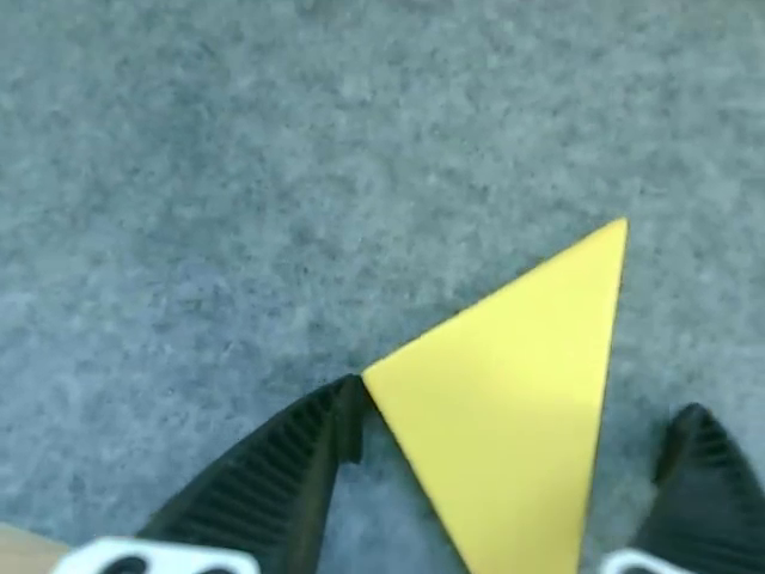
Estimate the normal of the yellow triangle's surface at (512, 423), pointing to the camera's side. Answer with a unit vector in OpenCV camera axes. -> x=-0.10, y=-0.24, z=-0.96
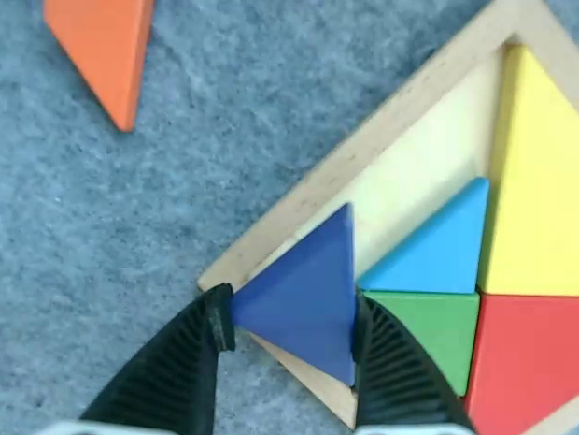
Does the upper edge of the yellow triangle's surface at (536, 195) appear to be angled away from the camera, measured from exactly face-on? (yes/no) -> No.
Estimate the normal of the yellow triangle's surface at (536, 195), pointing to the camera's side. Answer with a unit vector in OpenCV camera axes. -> x=-0.04, y=0.24, z=-0.97
